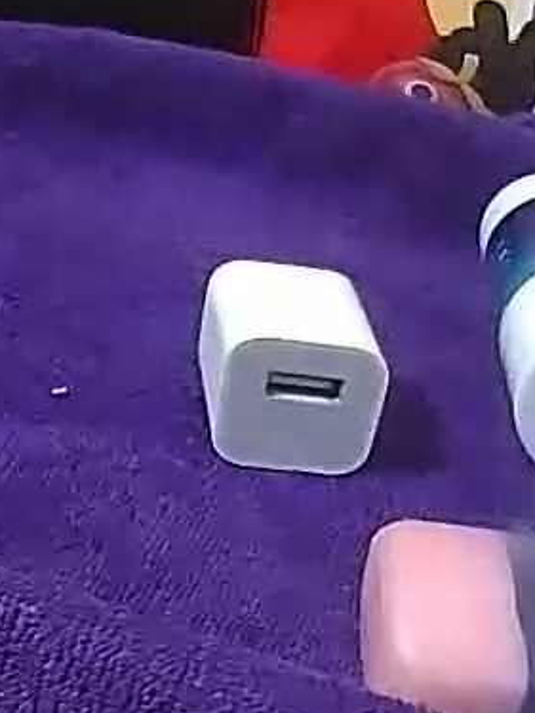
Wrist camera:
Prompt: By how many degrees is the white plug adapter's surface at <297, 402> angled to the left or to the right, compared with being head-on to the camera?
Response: To the right by 6 degrees.

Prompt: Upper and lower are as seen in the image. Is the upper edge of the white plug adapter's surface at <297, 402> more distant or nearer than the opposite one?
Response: Nearer.

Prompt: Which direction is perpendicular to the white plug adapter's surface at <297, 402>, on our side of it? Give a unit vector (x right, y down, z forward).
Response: [0.08, 0.41, -0.91]

